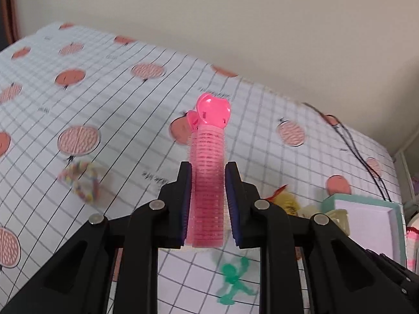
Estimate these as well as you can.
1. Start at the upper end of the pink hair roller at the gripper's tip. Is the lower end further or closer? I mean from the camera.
closer
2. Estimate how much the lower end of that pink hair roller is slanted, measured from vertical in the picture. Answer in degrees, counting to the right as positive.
-1
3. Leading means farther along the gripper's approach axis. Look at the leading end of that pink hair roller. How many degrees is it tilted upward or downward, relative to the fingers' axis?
upward by 45 degrees
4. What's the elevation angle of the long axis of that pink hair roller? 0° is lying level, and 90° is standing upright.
15 degrees
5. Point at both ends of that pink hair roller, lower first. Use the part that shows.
[206, 248] and [209, 93]
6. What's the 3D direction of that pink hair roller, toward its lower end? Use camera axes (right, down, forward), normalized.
(-0.02, 0.95, -0.31)
